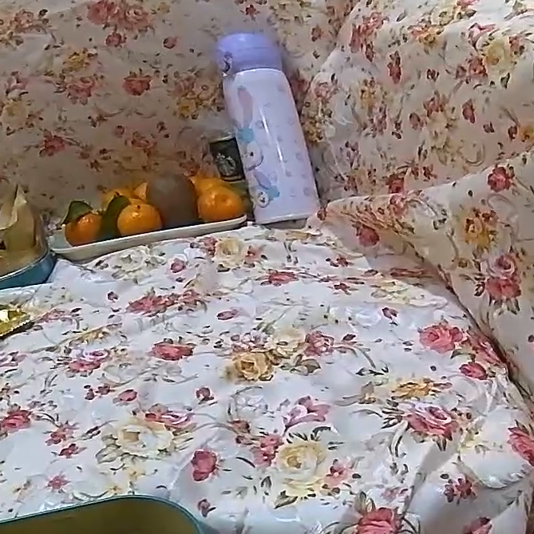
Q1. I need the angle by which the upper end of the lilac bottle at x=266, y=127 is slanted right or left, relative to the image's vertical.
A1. 15 degrees left.

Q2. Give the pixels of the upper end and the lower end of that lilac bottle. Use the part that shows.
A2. x=238, y=32 and x=290, y=225

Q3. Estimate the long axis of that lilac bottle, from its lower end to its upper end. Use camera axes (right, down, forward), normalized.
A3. x=-0.16, y=-0.99, z=-0.03

